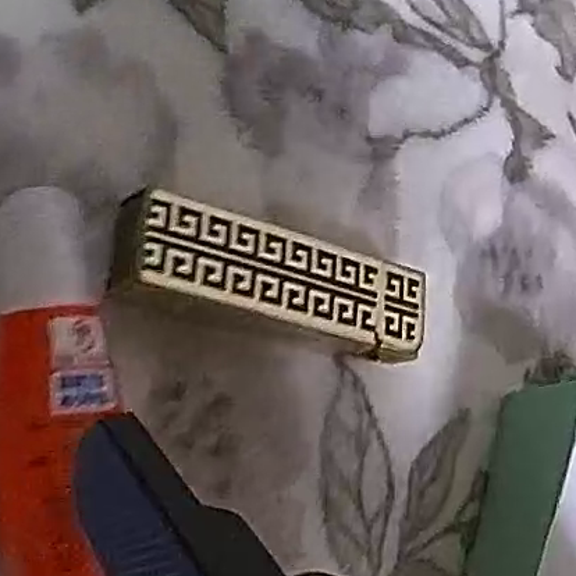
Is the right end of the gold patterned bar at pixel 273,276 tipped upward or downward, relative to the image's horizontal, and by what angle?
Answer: Downward by 18 degrees
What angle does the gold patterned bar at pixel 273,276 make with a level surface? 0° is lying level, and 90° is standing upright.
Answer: 1 degree
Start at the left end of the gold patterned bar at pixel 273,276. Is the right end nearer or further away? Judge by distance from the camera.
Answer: Further away
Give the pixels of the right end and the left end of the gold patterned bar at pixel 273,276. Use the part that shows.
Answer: 428,328 and 115,226
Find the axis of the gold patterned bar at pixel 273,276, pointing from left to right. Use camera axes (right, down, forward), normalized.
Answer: (0.79, 0.25, 0.56)
